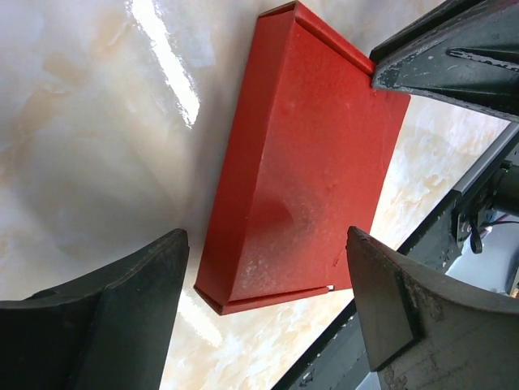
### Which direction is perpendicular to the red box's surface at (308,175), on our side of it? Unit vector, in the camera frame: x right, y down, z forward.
x=0.63, y=0.23, z=-0.74

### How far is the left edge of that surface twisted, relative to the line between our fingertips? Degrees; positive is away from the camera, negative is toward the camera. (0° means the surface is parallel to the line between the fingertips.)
-41

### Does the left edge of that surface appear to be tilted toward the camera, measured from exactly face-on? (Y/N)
Y

